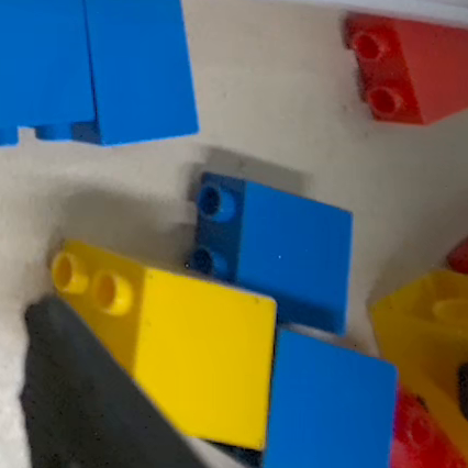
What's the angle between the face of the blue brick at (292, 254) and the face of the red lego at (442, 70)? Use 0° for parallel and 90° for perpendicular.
1°.

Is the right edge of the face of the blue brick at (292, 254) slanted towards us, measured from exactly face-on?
No.

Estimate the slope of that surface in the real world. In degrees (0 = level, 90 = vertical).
2°.

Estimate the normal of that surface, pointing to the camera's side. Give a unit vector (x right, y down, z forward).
x=0.69, y=0.12, z=-0.72

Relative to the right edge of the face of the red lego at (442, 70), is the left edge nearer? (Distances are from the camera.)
Yes.

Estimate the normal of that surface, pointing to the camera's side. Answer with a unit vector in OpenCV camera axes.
x=0.69, y=0.13, z=-0.71

